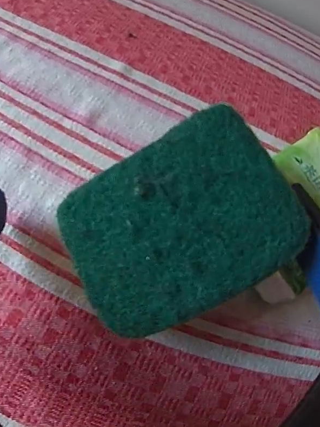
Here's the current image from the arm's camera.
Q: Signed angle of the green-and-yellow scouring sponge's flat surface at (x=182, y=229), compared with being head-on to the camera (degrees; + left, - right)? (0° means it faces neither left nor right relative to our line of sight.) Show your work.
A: Normal (right, down, forward): x=-0.15, y=-0.05, z=-0.99
Result: 5
